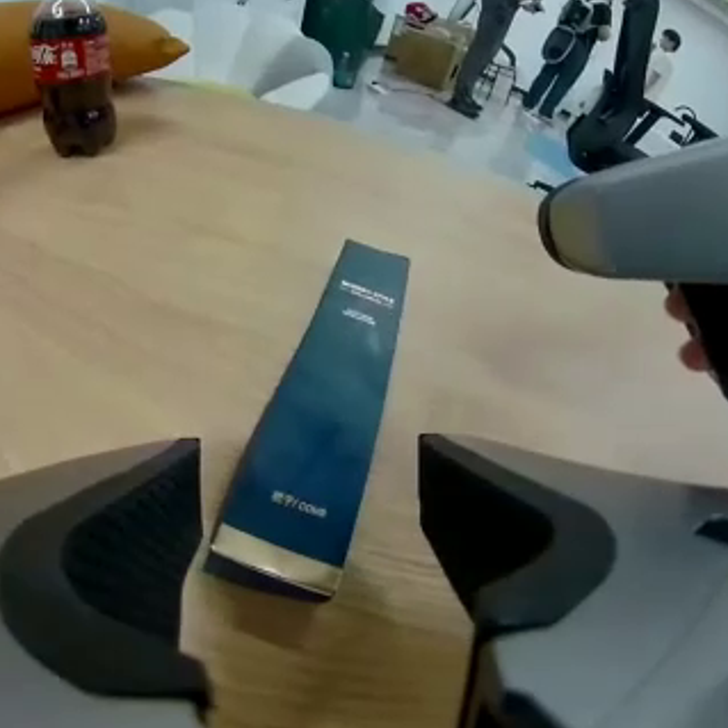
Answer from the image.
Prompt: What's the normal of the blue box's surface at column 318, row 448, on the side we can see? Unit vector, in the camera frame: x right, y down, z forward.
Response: (0.29, -0.51, -0.81)

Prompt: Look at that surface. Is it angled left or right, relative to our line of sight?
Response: Right

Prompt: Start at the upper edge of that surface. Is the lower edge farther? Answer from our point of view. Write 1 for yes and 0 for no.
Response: 0

